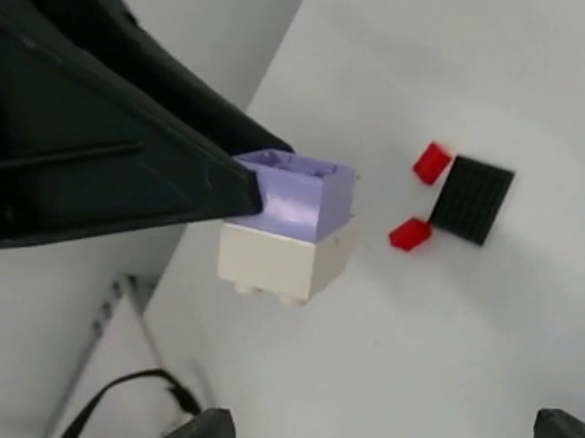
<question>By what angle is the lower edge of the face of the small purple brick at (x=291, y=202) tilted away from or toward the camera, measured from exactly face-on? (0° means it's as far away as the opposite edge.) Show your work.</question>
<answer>Normal (right, down, forward): (-0.33, 0.13, -0.94)
Result: 7° away</answer>
